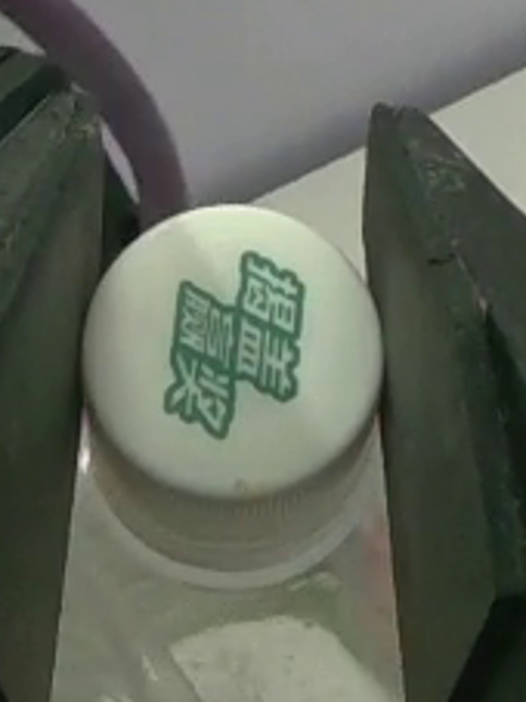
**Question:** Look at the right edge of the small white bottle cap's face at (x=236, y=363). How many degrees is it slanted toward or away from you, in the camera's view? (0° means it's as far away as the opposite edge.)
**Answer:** Toward by 1 degree.

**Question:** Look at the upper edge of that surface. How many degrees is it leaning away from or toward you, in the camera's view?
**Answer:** Away by 19 degrees.

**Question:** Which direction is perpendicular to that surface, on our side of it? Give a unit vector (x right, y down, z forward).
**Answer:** x=-0.01, y=-0.33, z=-0.95

